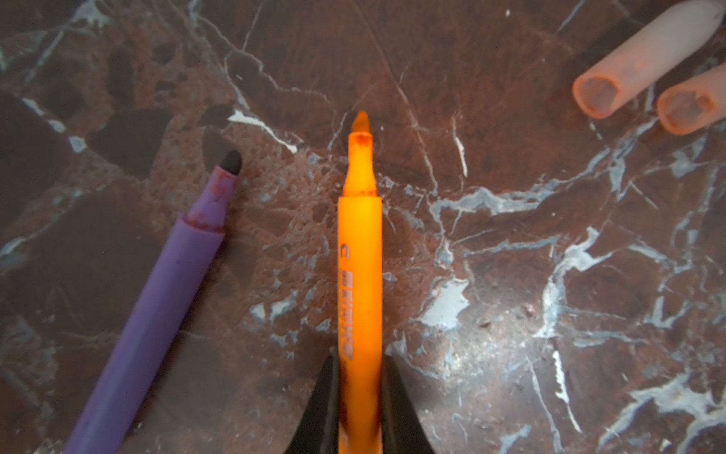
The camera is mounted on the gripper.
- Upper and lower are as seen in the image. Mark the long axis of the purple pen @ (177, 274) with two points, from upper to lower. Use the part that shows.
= (237, 151) and (90, 453)
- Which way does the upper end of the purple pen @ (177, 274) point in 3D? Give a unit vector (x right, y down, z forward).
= [0.49, -0.87, -0.06]
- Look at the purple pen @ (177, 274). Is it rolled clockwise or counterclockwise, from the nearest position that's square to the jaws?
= clockwise
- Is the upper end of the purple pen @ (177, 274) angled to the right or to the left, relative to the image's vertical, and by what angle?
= 26° to the right
